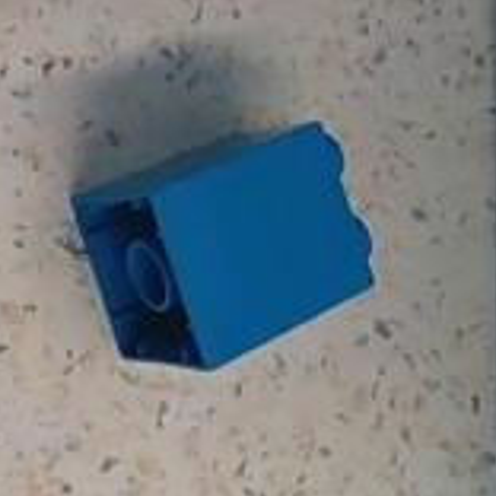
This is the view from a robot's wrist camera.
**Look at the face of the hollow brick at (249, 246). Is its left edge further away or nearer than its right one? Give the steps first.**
Normal (right, down, forward): (0.53, -0.04, -0.84)
Result: Nearer

